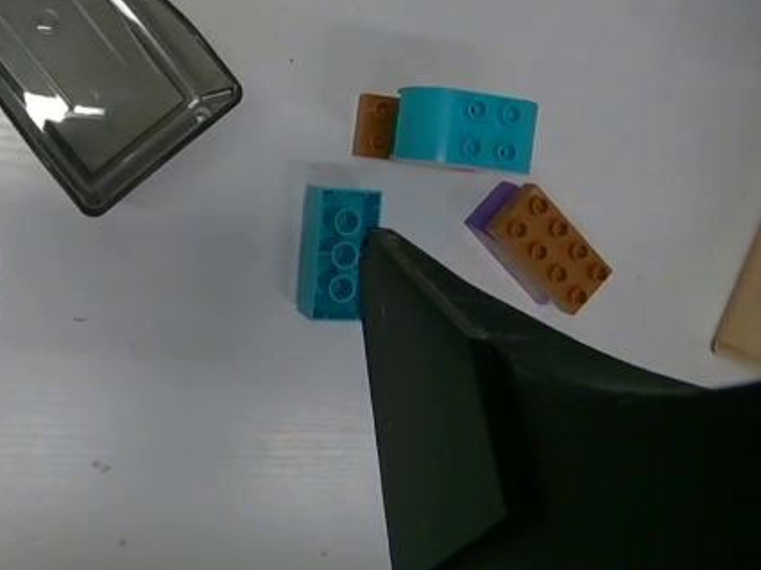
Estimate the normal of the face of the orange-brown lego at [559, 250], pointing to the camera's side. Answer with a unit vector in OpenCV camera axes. x=0.42, y=0.18, z=-0.89
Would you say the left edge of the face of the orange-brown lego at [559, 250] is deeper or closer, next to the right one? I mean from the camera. closer
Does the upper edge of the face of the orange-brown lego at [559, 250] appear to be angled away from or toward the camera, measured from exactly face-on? toward the camera
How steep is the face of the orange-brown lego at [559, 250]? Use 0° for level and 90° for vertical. 0°
